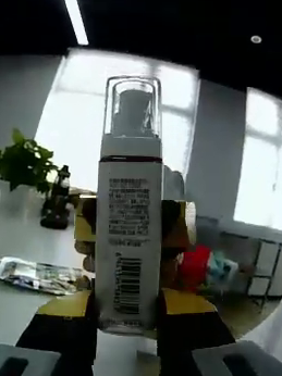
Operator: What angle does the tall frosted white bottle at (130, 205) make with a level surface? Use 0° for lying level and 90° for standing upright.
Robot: 79°
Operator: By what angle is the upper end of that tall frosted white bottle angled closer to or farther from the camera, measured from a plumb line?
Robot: 4° farther
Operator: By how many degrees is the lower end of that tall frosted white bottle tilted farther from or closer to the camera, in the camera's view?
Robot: 3° closer
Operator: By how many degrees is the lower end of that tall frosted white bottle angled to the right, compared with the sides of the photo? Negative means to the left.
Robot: -2
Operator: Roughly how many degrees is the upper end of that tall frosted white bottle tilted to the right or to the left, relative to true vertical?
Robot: 10° left
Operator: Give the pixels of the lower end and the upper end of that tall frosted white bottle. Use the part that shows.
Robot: (124, 333) and (133, 76)
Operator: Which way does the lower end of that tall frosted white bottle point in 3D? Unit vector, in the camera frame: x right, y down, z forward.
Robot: [-0.02, 0.99, -0.12]
